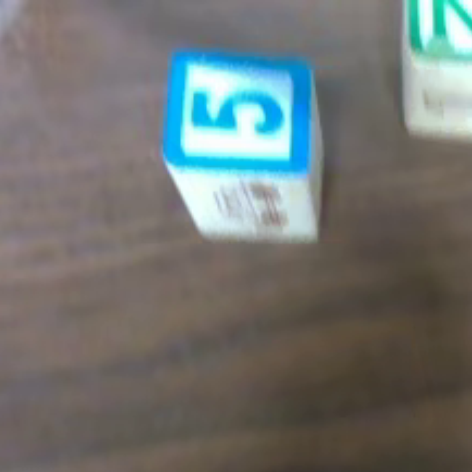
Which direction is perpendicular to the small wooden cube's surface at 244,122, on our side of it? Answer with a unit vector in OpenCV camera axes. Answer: (-0.17, -0.45, -0.88)
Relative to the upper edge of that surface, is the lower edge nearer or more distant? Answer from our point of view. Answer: Nearer.
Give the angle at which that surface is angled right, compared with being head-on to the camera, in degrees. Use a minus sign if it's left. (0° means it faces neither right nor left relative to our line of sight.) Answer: -10
